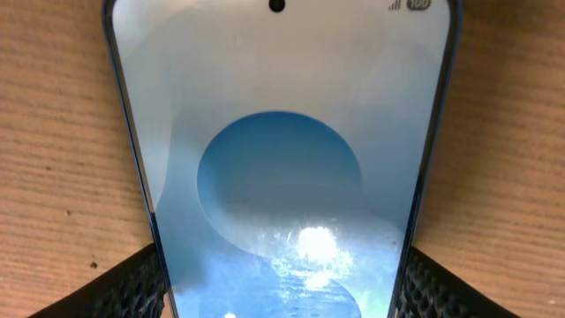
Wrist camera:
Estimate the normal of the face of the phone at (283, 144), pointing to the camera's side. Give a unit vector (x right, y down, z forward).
x=-0.04, y=0.37, z=-0.93
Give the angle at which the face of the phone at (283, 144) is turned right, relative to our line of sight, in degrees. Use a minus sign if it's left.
-2
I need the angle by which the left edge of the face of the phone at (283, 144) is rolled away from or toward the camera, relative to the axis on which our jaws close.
2° away
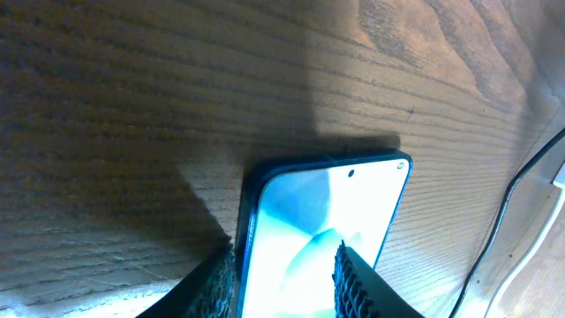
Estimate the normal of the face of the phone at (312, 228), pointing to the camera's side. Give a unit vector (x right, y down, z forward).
x=0.51, y=0.40, z=-0.76
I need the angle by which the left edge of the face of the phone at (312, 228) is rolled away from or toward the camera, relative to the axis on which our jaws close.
31° toward
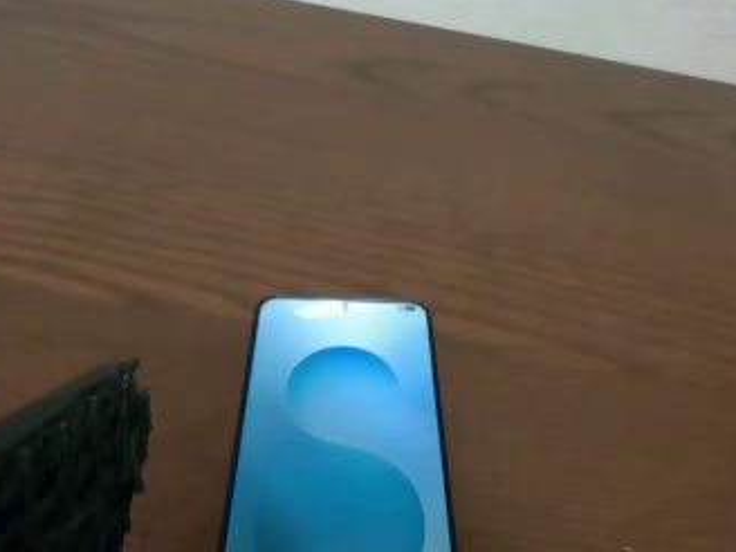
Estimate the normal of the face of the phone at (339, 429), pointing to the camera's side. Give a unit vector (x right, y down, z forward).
x=0.11, y=-0.72, z=-0.68
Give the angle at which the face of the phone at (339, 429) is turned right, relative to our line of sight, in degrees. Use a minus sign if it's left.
6
